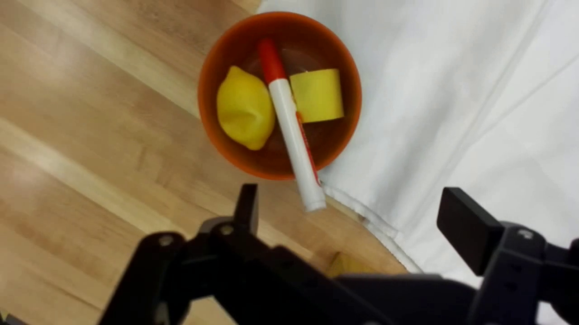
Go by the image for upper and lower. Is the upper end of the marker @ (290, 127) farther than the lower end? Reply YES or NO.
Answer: YES
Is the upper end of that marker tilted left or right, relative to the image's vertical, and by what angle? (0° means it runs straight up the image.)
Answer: 17° left
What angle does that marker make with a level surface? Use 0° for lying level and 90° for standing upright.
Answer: 19°
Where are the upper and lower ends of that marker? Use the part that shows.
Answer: (264, 39) and (315, 210)
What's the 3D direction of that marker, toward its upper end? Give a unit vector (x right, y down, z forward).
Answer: (-0.28, -0.95, 0.14)
